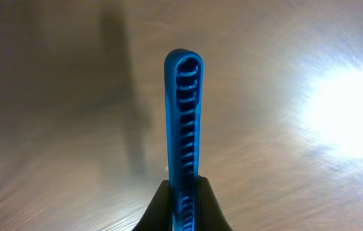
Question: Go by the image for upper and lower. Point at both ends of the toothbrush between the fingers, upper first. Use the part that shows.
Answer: (181,48) and (185,230)

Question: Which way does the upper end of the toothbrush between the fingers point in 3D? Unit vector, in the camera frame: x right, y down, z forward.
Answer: [-0.02, -0.92, -0.38]

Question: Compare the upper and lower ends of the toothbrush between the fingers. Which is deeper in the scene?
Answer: Lower

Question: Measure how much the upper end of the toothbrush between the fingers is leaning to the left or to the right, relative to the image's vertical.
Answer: 1 deg left

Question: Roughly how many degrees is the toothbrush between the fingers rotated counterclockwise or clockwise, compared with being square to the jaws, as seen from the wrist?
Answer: 2 deg CCW

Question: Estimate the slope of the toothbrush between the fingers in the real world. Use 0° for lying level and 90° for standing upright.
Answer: 0 deg

